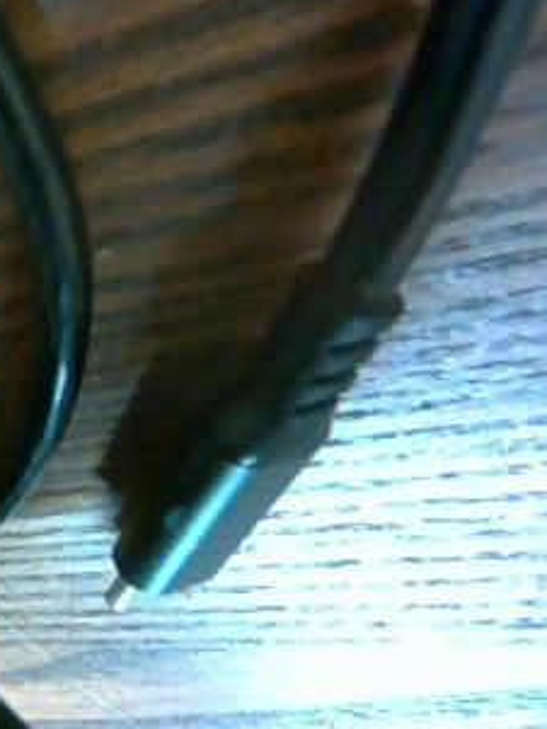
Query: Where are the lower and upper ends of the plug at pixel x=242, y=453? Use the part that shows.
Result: x=117, y=611 and x=374, y=283
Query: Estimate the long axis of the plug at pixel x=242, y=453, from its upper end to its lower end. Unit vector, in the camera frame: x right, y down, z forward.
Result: (-0.49, 0.75, 0.45)
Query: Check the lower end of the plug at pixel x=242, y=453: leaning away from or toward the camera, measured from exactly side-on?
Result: away
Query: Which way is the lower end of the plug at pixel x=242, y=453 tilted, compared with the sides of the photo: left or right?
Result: left
